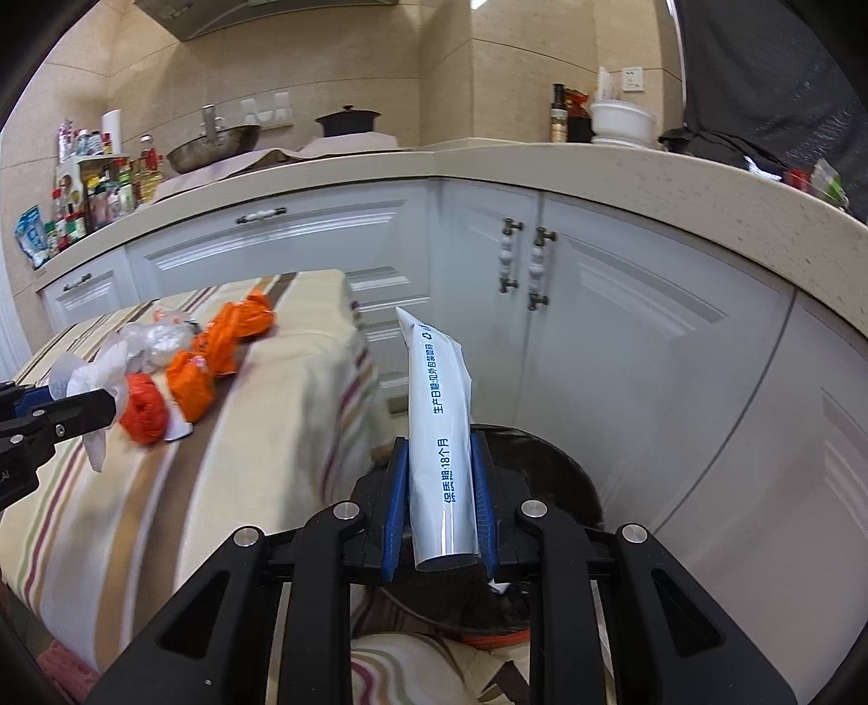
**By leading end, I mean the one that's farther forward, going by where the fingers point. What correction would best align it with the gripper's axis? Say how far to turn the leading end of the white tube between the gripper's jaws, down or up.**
Turn it down by 32°

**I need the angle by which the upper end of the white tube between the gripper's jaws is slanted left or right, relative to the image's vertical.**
Left by 2°

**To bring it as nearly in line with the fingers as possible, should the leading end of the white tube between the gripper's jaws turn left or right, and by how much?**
Turn it right by 2°

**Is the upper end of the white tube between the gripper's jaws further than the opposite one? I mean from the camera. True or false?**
True

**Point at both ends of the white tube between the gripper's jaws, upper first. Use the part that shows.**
[432, 306] and [444, 569]

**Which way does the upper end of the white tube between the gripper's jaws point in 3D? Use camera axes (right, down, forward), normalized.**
x=-0.03, y=-0.70, z=0.71

